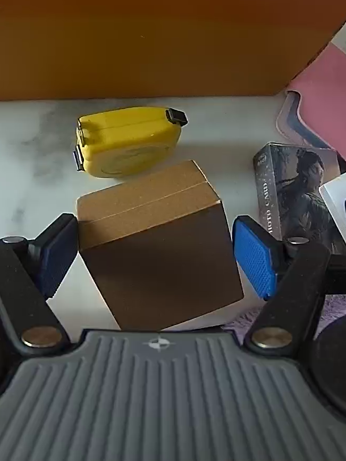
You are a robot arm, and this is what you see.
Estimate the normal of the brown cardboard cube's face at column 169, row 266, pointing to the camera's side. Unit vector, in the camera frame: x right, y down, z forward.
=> (0.19, 0.51, -0.84)
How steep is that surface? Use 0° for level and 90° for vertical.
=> 44°
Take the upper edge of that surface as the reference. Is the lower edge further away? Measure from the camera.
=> Yes
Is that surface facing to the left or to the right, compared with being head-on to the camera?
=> To the right
